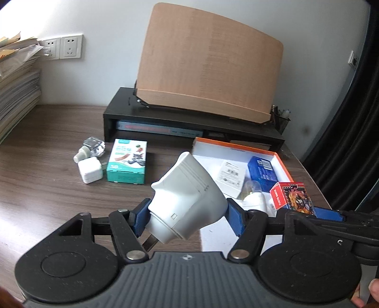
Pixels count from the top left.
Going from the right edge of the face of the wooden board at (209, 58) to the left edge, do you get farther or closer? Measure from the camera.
Closer.
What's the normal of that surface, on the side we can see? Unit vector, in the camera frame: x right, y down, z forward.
x=0.19, y=0.39, z=-0.90
